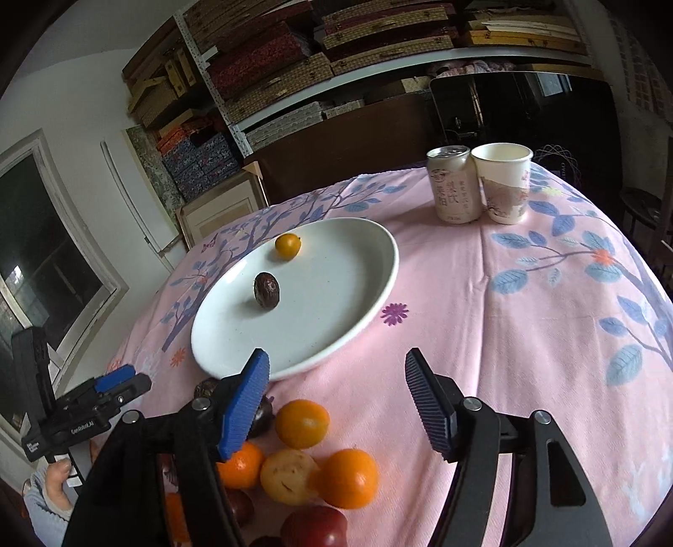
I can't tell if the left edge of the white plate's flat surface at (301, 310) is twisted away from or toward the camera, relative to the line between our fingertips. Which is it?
Away.

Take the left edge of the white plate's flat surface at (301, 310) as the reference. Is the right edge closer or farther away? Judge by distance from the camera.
Closer.

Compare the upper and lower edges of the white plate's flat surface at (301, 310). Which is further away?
Upper.

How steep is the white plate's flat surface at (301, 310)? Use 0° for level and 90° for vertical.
1 degree.

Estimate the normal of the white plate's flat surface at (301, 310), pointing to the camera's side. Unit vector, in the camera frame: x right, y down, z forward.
x=-0.36, y=-0.75, z=-0.55

